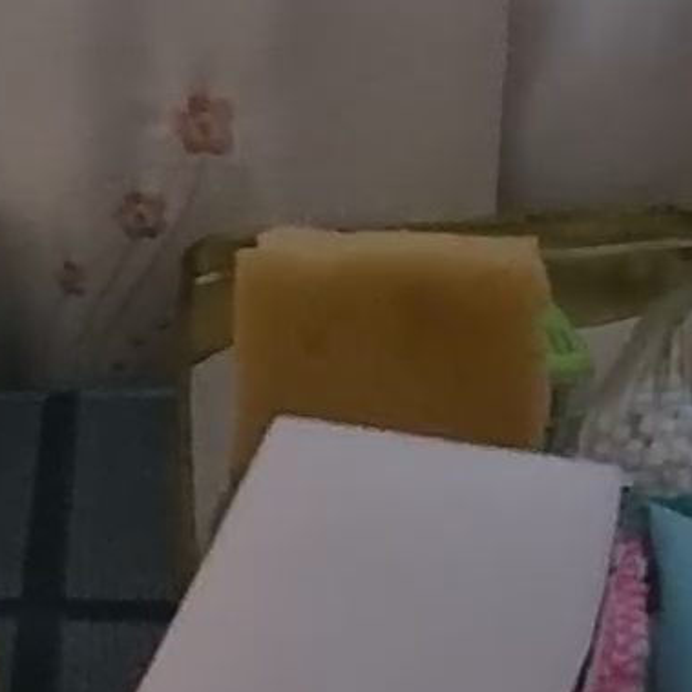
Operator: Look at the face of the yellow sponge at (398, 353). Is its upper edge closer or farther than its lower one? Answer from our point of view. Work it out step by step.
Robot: Normal (right, down, forward): (-0.11, 0.14, -0.98)
Result: closer
